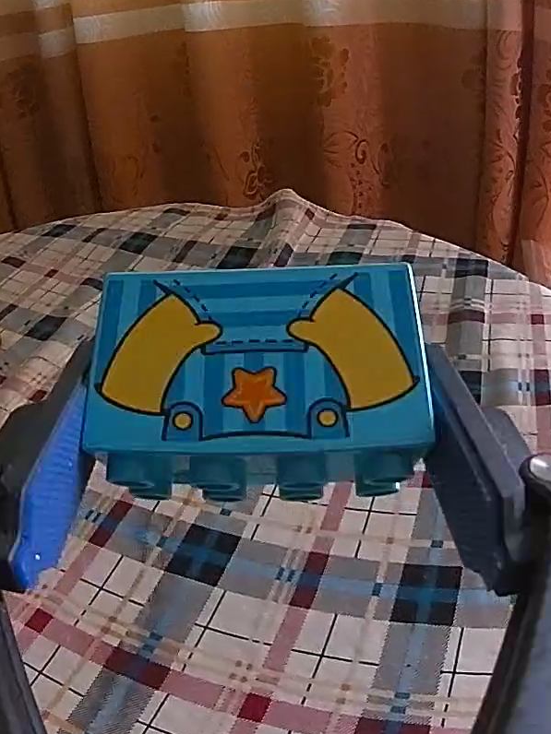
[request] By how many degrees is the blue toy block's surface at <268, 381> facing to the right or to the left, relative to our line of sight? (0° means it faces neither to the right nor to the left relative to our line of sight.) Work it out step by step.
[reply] Normal (right, down, forward): x=-0.04, y=-0.37, z=-0.93
Result: 3° left
